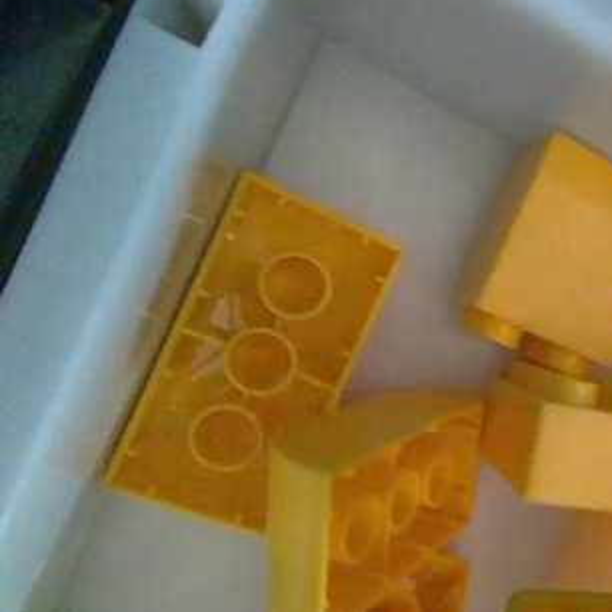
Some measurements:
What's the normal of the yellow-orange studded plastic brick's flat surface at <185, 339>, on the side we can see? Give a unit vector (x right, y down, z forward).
(-0.03, 0.02, -1.00)
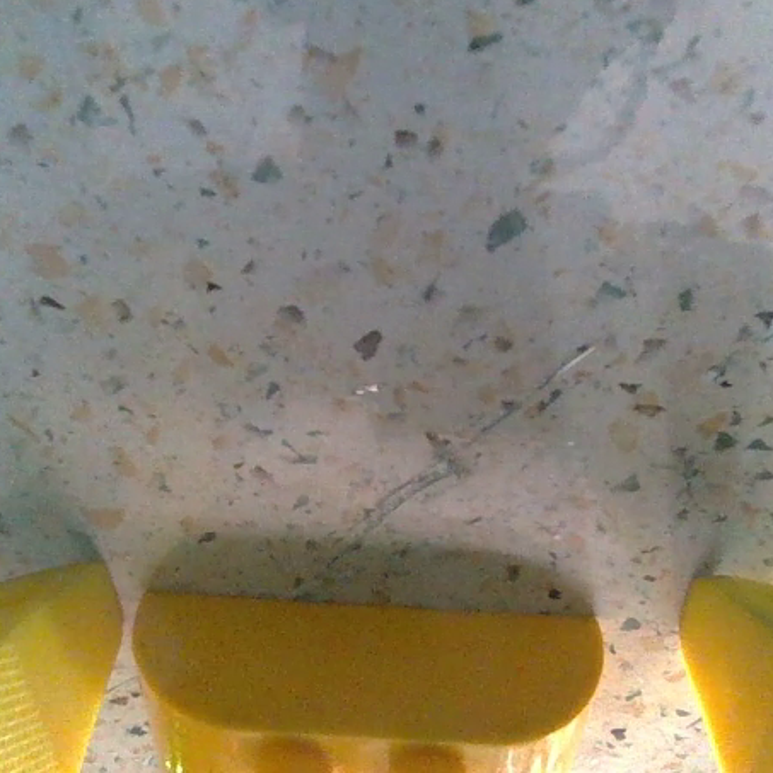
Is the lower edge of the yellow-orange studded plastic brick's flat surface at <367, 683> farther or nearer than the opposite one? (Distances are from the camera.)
nearer
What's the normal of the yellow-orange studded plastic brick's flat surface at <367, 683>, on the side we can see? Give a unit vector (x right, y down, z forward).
(0.05, -0.83, -0.56)
